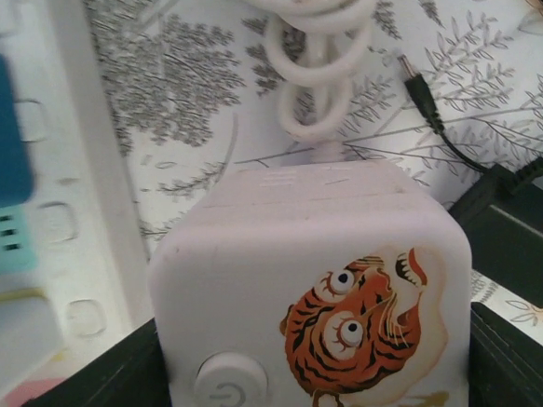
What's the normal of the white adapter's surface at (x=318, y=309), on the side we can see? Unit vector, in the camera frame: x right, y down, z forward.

x=-0.10, y=0.18, z=-0.98

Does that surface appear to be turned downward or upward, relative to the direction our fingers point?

up

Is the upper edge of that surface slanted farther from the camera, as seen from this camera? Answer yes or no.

no

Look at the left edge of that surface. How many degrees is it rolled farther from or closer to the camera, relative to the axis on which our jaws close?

3° closer

